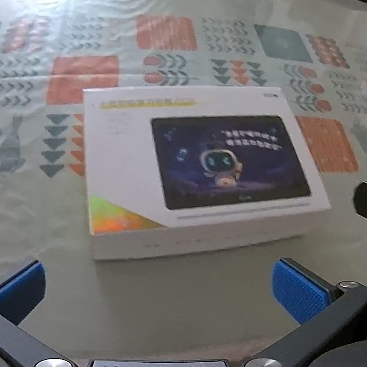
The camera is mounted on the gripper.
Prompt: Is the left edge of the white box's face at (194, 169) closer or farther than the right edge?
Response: Closer

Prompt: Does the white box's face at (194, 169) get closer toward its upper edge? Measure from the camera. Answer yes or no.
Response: No

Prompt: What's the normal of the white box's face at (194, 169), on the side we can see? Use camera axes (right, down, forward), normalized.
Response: x=0.18, y=-0.49, z=-0.85

